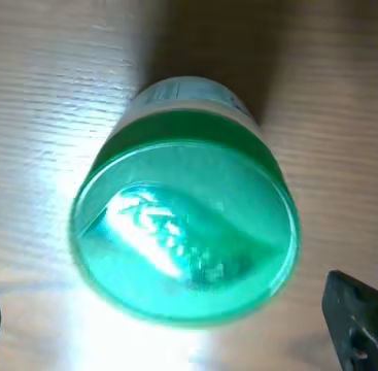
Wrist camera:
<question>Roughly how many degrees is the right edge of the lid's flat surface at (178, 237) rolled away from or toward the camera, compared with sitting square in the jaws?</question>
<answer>4 degrees toward the camera</answer>
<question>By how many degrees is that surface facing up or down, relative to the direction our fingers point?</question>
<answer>10 degrees up</answer>
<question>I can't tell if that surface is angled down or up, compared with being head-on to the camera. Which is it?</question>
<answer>down</answer>
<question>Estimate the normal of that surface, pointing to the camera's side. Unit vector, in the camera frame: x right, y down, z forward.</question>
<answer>(0.02, 0.25, -0.97)</answer>
